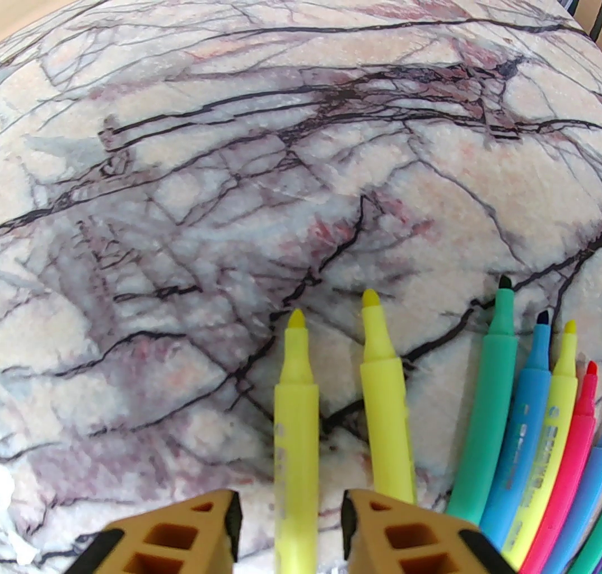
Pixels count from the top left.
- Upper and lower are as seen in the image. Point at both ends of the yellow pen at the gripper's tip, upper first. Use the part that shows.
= (x=296, y=309) and (x=295, y=573)
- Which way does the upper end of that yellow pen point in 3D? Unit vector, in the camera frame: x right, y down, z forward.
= [0.00, -0.96, 0.29]
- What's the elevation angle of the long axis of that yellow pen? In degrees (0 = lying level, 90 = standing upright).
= 3 deg
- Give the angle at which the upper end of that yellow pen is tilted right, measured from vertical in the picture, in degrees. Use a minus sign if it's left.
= 0
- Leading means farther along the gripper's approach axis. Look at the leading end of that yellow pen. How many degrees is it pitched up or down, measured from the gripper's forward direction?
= 46 deg up
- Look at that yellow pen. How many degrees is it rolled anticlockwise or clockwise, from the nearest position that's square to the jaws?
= 1 deg clockwise
